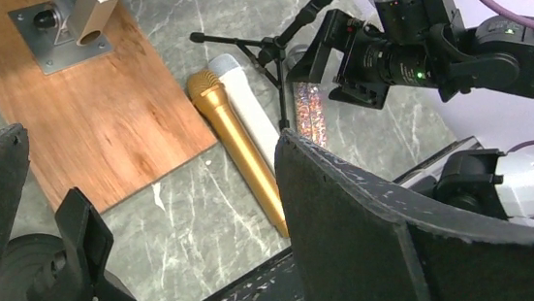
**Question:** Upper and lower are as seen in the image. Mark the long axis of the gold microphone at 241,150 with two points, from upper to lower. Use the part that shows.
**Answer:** 196,72 and 291,235

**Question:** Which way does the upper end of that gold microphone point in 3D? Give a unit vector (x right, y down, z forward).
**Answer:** x=-0.50, y=-0.87, z=-0.05

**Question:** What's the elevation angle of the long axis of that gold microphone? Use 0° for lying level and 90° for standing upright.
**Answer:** 6 degrees

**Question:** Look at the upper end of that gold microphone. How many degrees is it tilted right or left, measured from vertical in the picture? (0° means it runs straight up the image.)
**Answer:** left by 30 degrees

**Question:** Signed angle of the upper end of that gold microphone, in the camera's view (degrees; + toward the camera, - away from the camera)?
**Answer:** 1

